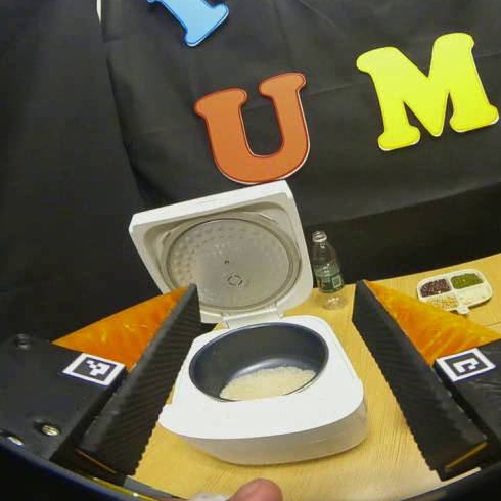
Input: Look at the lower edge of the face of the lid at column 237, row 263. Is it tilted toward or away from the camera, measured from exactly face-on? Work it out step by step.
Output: Normal (right, down, forward): [0.04, 0.62, -0.78]
Result: away
